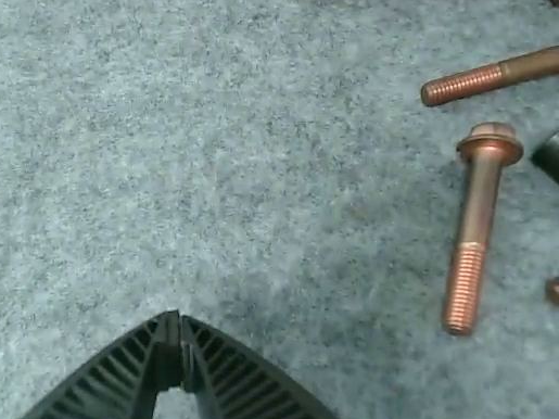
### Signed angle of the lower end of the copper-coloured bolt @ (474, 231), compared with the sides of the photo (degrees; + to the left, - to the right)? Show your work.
Ends: lower (454, 334); upper (494, 123)
Result: 11

